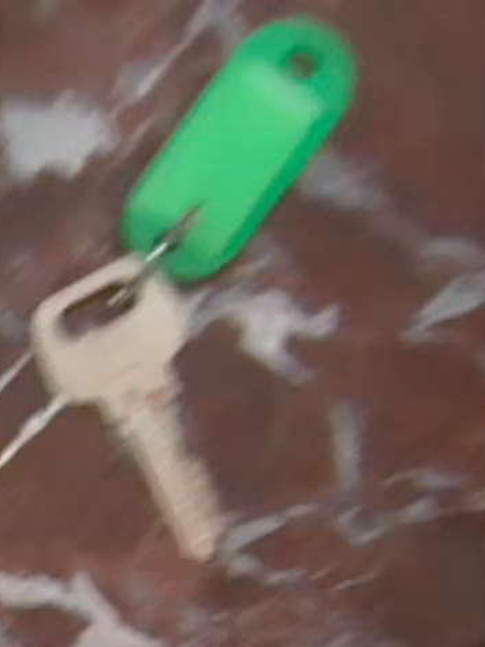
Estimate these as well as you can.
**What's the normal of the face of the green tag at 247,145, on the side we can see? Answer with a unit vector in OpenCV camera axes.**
(0.45, -0.44, -0.78)

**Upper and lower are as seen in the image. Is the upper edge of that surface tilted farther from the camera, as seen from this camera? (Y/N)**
Y

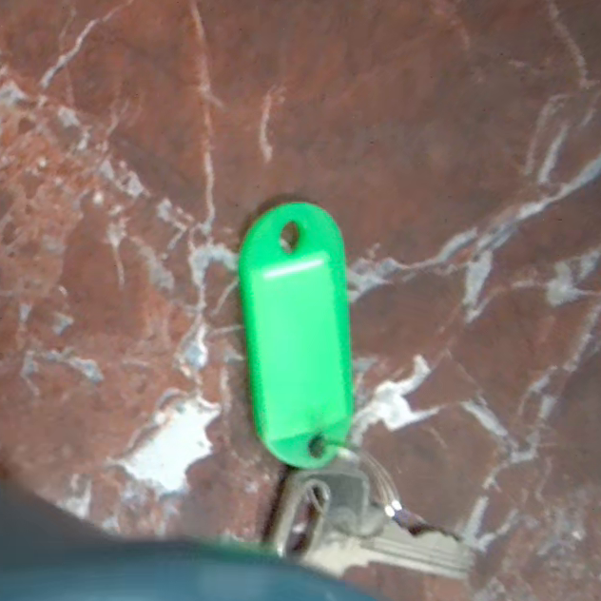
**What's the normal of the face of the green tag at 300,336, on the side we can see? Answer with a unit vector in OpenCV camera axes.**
(0.71, 0.04, -0.70)

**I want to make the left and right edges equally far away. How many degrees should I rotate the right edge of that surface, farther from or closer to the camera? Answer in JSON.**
{"turn": "closer", "degrees": 46}

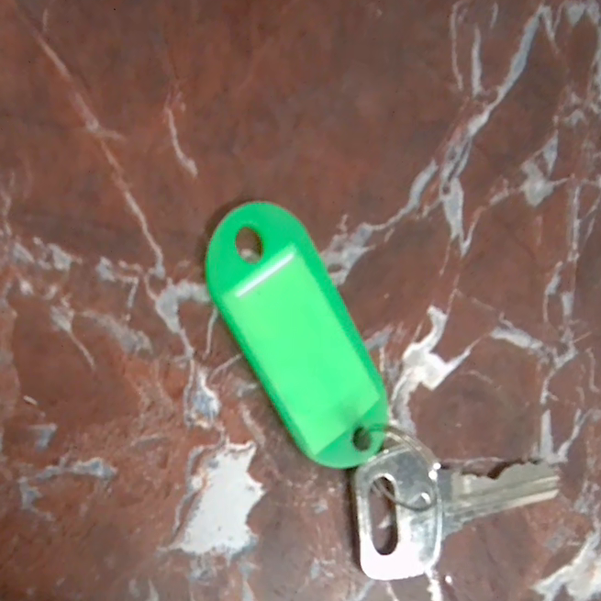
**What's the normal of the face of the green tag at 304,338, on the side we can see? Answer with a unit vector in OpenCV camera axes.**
(0.48, -0.25, -0.84)

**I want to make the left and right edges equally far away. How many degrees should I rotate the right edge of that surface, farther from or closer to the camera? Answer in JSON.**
{"turn": "closer", "degrees": 30}

